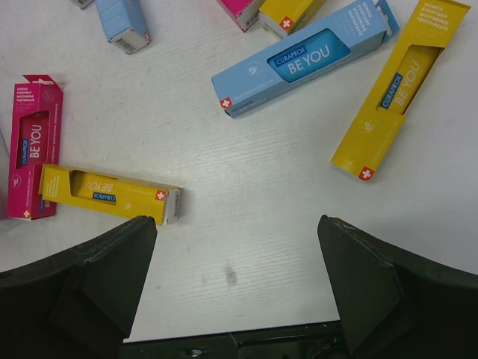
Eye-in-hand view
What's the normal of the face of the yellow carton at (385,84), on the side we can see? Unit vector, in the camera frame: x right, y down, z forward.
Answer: x=-0.24, y=-0.04, z=-0.97
